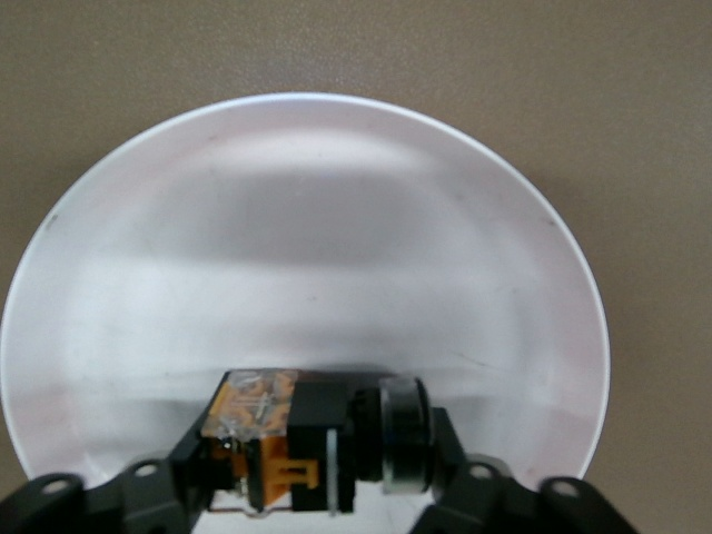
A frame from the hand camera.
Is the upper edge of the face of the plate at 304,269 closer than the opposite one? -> Yes.
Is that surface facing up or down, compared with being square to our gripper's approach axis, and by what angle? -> 9° down.
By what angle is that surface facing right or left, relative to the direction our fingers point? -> 2° right.
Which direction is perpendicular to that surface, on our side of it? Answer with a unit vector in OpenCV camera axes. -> (0.04, 0.27, -0.96)
